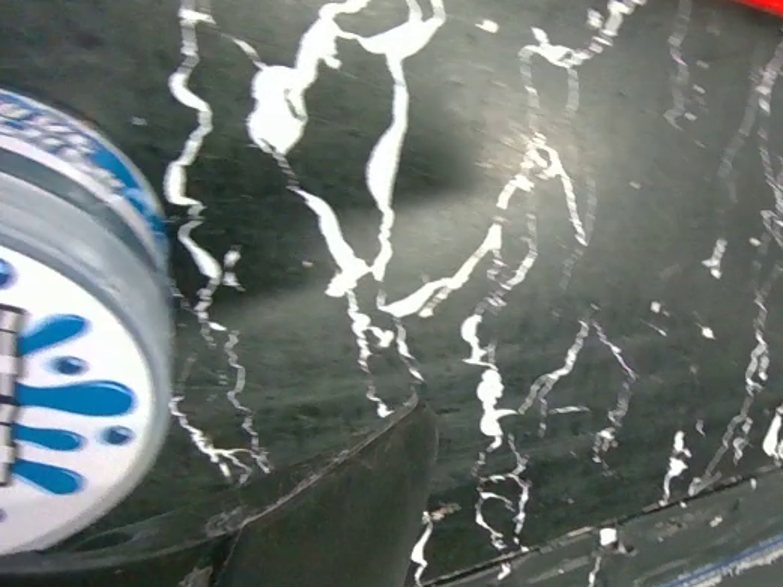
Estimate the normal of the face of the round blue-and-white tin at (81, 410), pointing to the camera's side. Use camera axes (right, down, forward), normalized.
[0.22, 0.41, -0.88]
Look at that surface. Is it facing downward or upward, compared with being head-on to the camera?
Down.
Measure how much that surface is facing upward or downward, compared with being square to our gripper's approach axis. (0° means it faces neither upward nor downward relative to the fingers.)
18° up.
